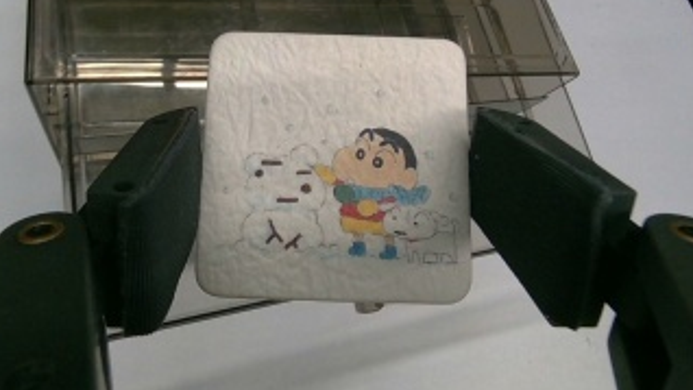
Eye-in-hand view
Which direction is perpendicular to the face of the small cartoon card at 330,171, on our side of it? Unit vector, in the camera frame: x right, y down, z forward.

[0.10, -0.08, -0.99]

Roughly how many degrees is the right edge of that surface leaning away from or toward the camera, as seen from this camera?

4° away

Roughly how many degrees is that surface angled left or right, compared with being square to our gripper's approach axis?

0°

